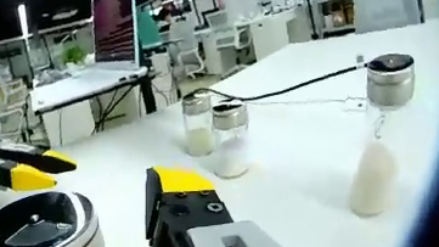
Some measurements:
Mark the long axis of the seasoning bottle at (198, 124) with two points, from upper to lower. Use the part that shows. (194, 94) and (200, 155)
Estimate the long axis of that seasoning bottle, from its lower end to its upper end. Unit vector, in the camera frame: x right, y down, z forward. (-0.12, -0.92, -0.37)
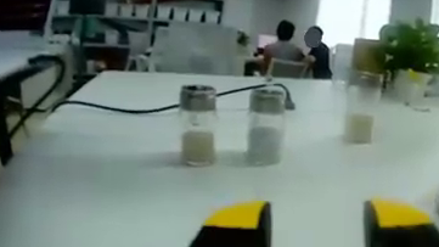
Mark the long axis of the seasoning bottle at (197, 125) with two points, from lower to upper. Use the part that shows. (199, 165) and (197, 85)
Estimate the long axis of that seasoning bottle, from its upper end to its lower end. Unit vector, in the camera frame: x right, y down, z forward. (-0.01, 0.94, 0.33)
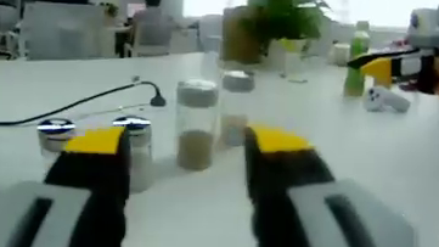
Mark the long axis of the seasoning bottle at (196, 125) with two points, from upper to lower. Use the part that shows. (199, 80) and (192, 169)
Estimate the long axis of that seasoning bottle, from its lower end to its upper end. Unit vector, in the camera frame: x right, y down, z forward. (0.08, -0.91, -0.41)
